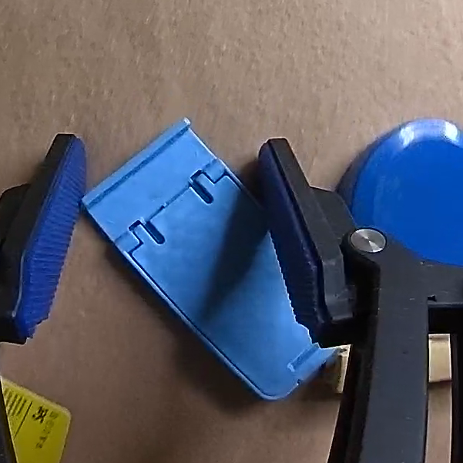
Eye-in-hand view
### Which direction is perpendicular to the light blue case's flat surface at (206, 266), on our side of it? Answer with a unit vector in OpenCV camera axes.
[0.12, -0.04, -0.99]

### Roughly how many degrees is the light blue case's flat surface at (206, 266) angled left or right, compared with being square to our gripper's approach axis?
left by 1°

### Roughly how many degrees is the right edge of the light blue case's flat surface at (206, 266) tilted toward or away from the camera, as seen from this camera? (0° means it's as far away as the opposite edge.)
away from the camera by 4°

